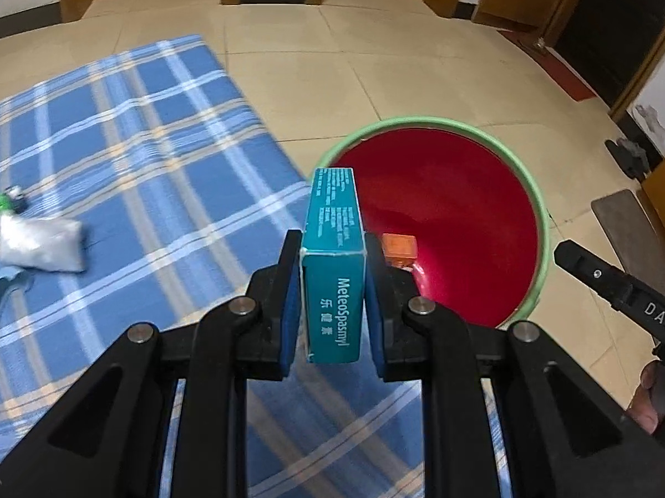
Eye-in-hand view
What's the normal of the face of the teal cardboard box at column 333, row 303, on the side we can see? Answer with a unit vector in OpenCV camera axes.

x=0.03, y=0.42, z=-0.91

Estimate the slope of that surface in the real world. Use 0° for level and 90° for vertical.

51 degrees

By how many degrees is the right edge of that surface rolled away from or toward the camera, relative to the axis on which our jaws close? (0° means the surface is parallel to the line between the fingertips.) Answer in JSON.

{"direction": "away", "degrees": 2}

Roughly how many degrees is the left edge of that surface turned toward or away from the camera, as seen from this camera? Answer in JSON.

{"direction": "toward", "degrees": 2}

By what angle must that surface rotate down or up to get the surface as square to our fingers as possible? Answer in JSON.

{"turn": "down", "degrees": 6}

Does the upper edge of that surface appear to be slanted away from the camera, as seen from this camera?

No

